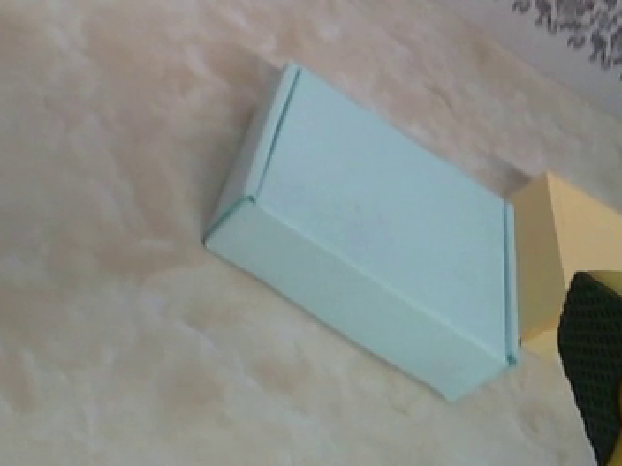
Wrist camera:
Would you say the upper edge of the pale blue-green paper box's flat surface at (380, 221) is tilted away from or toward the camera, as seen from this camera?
away
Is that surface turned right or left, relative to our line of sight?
right
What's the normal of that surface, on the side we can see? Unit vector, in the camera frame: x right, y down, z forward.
x=0.55, y=-0.44, z=-0.71
